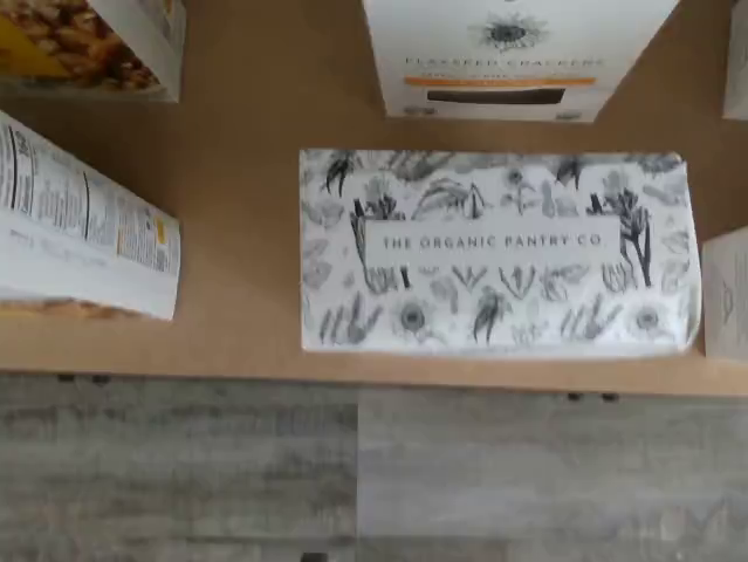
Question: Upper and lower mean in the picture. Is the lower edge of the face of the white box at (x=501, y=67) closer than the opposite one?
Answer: no

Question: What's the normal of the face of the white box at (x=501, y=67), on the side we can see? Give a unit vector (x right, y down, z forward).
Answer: x=-0.04, y=0.99, z=-0.10

